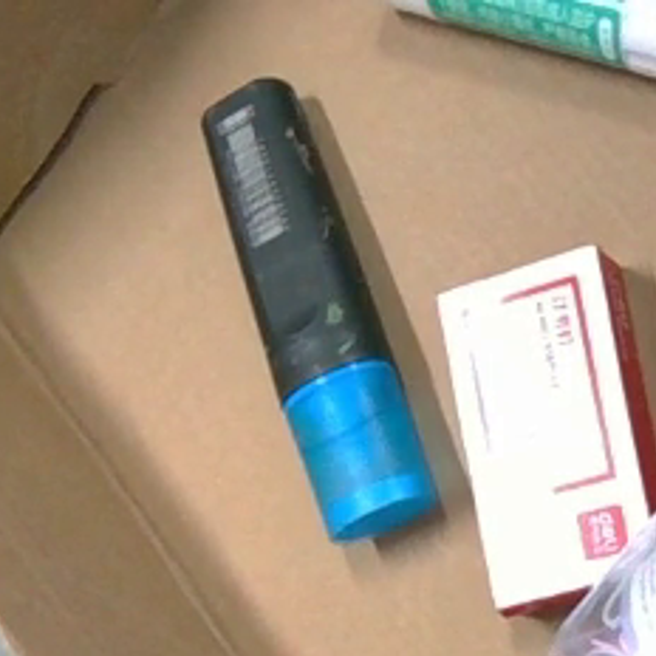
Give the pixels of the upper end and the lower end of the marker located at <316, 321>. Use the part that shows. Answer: <238, 83> and <386, 532>
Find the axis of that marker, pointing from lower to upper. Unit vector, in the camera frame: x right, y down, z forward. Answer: [-0.24, -0.85, 0.48]
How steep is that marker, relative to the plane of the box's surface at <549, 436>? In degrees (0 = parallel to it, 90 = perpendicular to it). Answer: 3 degrees
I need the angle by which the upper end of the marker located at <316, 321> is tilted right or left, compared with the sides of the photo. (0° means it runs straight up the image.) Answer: 18 degrees left
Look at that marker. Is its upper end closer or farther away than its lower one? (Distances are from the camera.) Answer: Farther away
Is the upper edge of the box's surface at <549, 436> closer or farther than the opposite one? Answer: Farther
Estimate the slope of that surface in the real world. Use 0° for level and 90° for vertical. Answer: 0 degrees
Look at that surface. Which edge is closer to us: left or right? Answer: Right
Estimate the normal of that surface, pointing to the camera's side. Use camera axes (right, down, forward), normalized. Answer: [-0.57, -0.23, -0.79]
